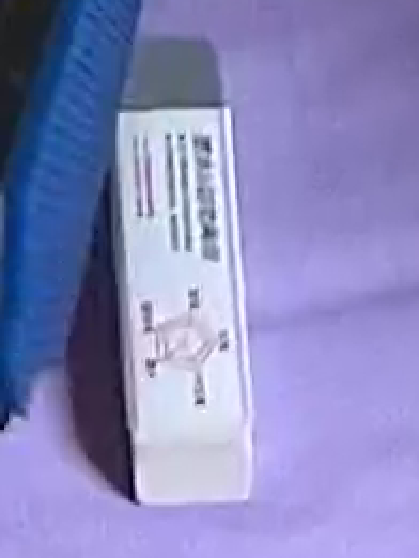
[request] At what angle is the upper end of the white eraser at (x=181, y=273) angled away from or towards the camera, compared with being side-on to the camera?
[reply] 3 degrees away
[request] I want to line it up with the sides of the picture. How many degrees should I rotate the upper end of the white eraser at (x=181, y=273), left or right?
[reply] turn it 3 degrees right
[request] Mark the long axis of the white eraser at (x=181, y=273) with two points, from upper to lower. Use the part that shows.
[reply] (x=169, y=41) and (x=197, y=503)
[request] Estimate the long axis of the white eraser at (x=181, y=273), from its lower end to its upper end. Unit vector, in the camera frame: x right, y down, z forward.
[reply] [-0.05, -1.00, 0.04]
